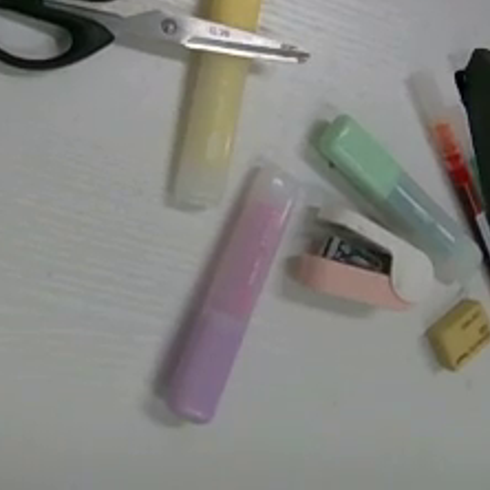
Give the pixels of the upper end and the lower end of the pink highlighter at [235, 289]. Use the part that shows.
[284, 171] and [182, 417]

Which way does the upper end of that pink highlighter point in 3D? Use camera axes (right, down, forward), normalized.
(0.40, -0.91, 0.14)

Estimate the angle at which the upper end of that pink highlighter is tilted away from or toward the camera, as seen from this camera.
away from the camera by 6°

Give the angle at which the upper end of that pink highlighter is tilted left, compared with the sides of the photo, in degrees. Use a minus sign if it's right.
-23

